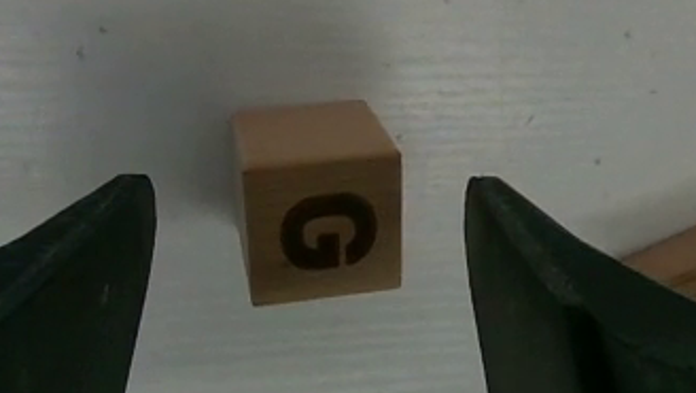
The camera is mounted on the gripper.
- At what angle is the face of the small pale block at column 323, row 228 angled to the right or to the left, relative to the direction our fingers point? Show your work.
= Normal (right, down, forward): x=0.23, y=0.40, z=-0.89
Fingers: x=-0.01, y=-0.82, z=0.57
Result: right by 14°
